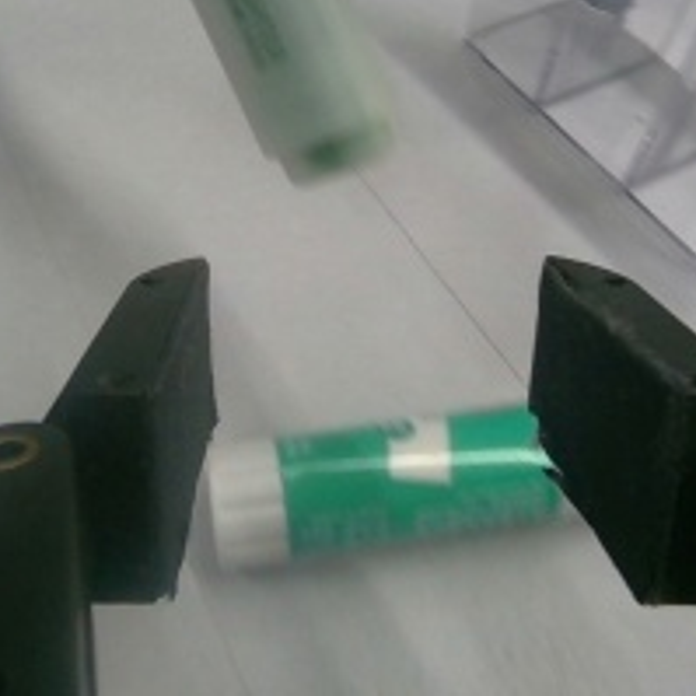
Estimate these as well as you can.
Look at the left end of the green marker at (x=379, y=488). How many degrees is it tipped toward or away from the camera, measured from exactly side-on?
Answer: 9 deg toward the camera
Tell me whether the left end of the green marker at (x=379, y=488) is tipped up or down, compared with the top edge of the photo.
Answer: Down
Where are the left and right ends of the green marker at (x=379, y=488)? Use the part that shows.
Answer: (x=212, y=517) and (x=550, y=458)
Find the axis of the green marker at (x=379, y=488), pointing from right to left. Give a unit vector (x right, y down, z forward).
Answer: (-0.98, 0.15, -0.14)
